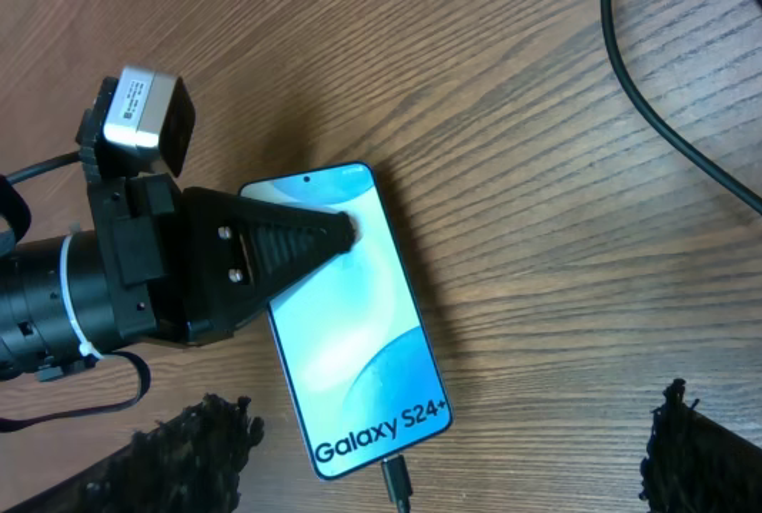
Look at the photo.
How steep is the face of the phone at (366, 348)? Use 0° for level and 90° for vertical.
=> 49 deg
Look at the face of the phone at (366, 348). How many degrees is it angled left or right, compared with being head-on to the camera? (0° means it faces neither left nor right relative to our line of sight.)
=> 5 deg right
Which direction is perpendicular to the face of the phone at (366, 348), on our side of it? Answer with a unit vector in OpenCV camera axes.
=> (0.13, -0.22, -0.97)
